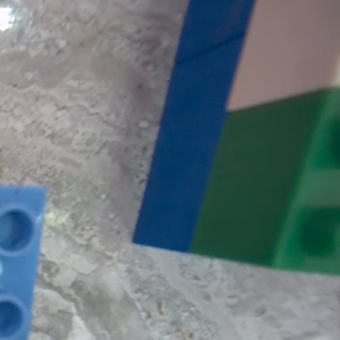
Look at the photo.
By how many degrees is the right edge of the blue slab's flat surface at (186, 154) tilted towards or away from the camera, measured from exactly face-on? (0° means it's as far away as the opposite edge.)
towards the camera by 50°
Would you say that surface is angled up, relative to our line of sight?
yep
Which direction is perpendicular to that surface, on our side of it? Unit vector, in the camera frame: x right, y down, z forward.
x=-0.77, y=-0.16, z=-0.61
